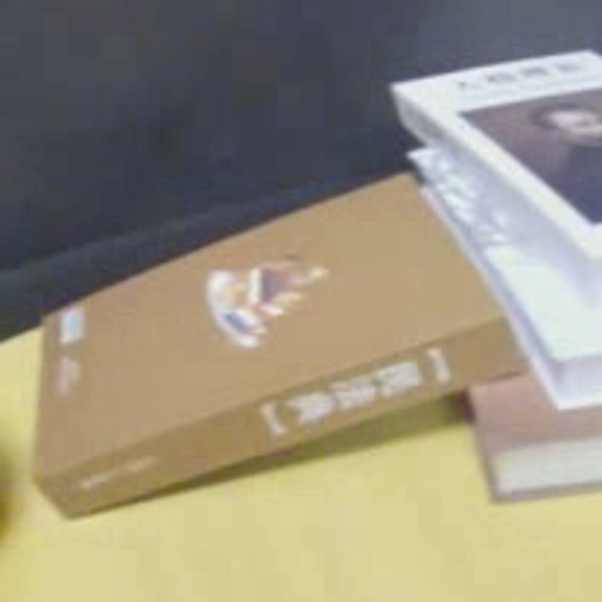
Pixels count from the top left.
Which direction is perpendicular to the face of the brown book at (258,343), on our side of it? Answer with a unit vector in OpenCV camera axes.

[-0.35, -0.75, -0.57]

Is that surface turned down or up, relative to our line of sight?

up

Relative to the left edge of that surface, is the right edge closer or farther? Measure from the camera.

closer

